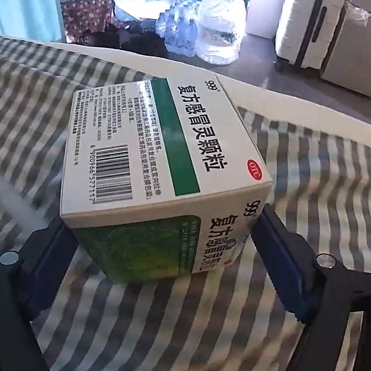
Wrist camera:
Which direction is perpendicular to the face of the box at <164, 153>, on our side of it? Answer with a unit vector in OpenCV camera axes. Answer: x=-0.02, y=-0.53, z=-0.85
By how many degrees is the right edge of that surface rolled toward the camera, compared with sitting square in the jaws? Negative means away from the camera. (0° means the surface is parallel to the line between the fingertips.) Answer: 4
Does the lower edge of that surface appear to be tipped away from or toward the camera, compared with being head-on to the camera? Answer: Toward
